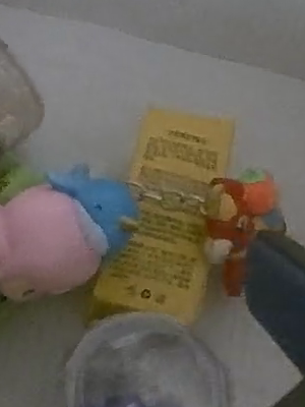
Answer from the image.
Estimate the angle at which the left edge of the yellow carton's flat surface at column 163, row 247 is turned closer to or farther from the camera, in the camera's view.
11° closer to the camera.
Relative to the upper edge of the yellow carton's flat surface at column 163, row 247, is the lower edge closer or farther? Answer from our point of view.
Closer.
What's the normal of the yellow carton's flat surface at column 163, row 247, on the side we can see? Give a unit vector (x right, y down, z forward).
[0.16, -0.42, -0.89]
